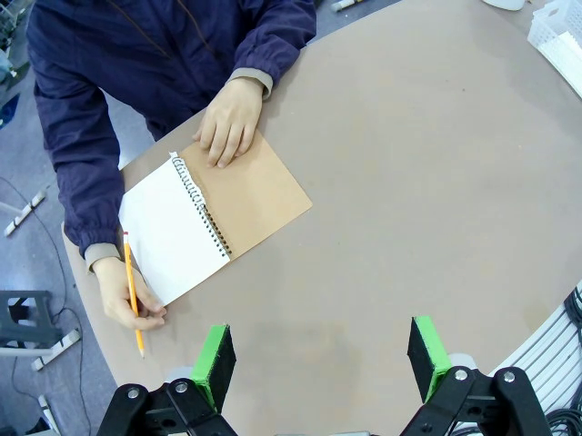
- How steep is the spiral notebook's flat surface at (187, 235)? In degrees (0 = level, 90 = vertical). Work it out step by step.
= Normal (right, down, forward): x=-0.16, y=-0.26, z=-0.95
Up: x=-0.17, y=-0.26, z=-0.95
Result: 1°
